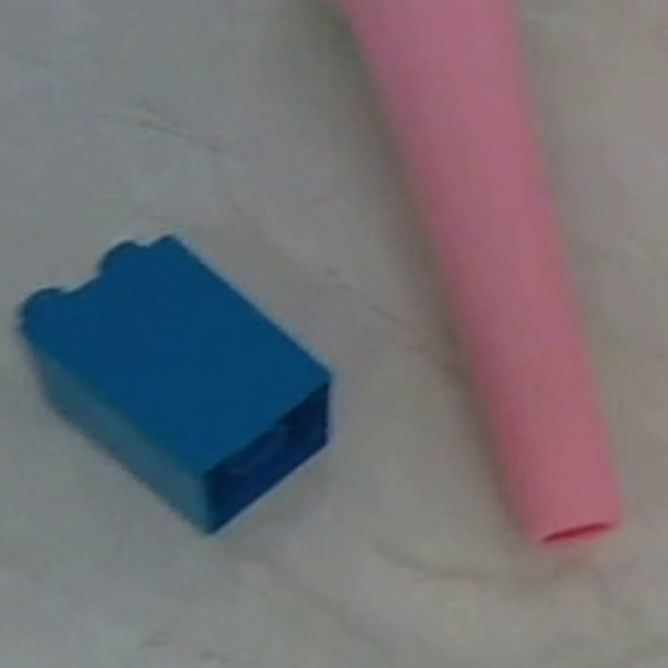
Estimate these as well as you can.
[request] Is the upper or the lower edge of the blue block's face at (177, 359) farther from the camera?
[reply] the upper edge
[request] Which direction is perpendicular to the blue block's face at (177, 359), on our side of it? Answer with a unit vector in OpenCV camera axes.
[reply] (0.02, -0.47, -0.88)
